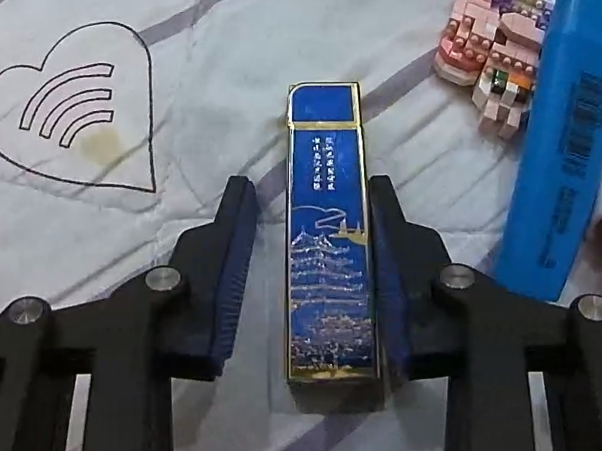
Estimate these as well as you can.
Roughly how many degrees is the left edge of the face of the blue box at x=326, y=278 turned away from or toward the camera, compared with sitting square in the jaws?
away by 3 deg
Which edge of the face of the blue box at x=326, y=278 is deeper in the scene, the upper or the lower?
upper
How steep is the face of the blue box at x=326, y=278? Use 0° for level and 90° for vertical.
4 deg
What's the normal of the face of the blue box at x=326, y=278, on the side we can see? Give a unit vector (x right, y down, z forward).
[-0.04, -0.31, -0.95]
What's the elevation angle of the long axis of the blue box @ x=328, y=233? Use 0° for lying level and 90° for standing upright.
1 deg
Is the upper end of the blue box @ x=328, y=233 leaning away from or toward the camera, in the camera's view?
away
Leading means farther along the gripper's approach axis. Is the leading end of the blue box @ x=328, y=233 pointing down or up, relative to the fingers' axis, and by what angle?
up by 36 deg
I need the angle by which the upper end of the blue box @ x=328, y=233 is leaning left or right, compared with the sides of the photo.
left by 1 deg
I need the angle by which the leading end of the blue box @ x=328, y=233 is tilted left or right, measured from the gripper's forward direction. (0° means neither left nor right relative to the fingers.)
0 deg
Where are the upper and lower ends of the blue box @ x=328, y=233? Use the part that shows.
x=323, y=83 and x=330, y=381
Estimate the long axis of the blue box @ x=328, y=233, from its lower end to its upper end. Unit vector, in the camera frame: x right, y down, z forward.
[0.00, -0.94, 0.33]
